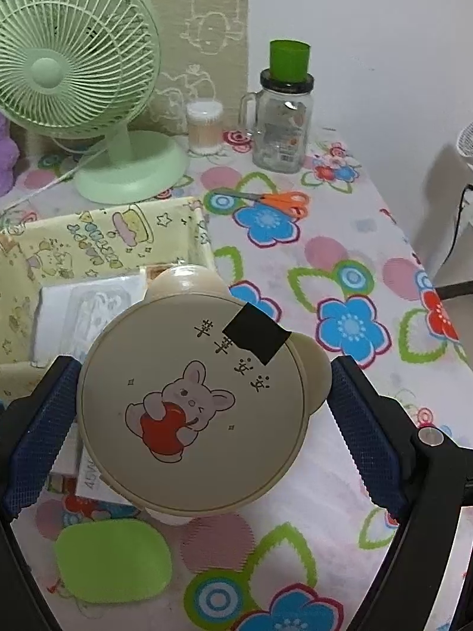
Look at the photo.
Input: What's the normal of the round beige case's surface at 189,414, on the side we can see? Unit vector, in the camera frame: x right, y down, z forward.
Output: (0.06, -0.19, -0.98)
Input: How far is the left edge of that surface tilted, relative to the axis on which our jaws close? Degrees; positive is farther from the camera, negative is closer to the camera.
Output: 1
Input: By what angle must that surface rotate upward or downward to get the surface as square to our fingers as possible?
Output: turn it 34 degrees down
